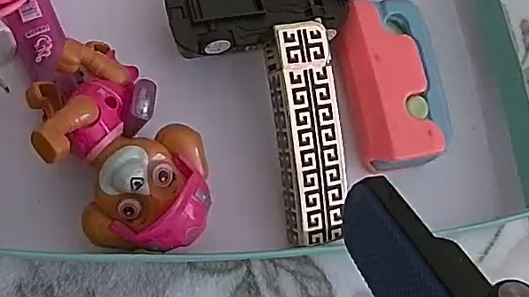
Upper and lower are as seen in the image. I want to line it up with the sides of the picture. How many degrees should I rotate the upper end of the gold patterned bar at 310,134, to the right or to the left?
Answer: Turn it 7 degrees right
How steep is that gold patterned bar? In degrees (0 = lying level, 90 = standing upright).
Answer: 18 degrees
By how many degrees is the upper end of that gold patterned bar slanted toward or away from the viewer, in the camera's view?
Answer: 4 degrees toward
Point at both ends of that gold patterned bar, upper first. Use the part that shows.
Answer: 294,22 and 320,245
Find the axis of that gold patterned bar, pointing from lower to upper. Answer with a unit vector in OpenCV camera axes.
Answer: (-0.13, -0.99, -0.07)
